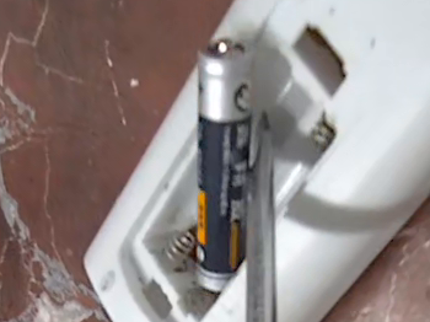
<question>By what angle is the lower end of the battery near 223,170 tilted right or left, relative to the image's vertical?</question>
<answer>left by 1°</answer>
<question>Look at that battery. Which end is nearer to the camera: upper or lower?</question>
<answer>upper</answer>
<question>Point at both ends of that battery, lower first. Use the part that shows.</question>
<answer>220,292 and 226,38</answer>
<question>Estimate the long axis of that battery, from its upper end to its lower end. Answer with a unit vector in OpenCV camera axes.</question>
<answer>x=-0.03, y=0.96, z=0.28</answer>
